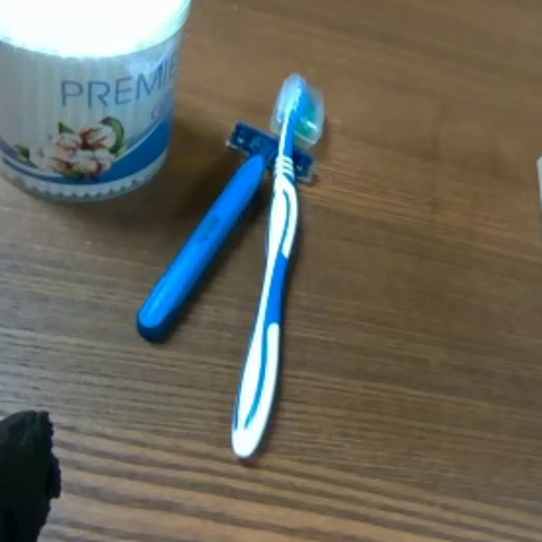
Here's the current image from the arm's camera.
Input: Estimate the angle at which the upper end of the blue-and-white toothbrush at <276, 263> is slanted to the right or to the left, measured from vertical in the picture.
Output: 8° to the right
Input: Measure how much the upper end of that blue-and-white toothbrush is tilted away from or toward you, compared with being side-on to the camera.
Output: 36° away from me
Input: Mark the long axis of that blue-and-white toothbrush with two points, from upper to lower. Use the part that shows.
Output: <301, 76> and <249, 459>
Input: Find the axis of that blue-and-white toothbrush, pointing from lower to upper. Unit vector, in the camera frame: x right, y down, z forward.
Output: (0.11, -0.84, 0.53)
